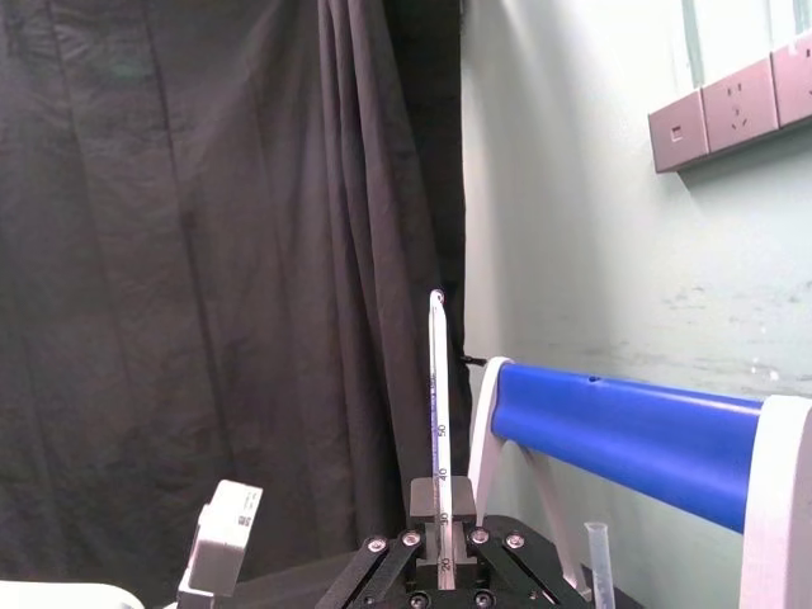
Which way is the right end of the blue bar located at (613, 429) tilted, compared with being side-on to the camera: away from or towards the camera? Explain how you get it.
Ends: right (757, 477); left (494, 390)
Axis, left to right (right, down, forward): x=0.34, y=0.01, z=-0.94
Result: Towards
